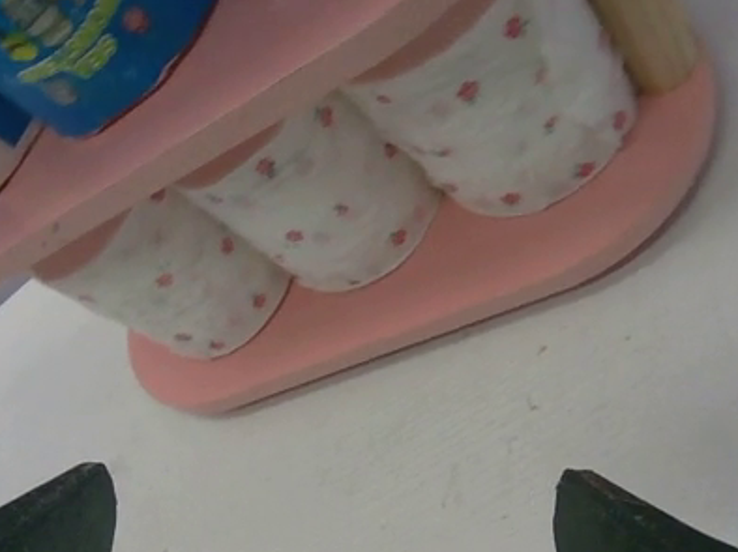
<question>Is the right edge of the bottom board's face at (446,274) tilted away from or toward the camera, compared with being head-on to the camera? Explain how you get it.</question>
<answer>Normal (right, down, forward): [-0.56, -0.42, -0.71]
Result: toward</answer>
